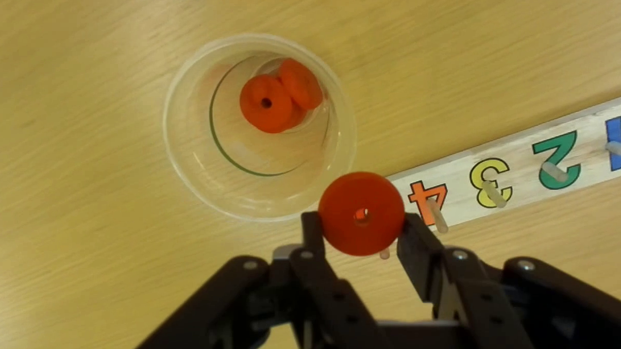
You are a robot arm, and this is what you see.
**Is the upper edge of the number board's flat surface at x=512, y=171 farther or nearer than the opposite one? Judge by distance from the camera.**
Nearer

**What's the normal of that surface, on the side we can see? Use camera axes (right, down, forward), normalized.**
(-0.08, 0.40, -0.91)

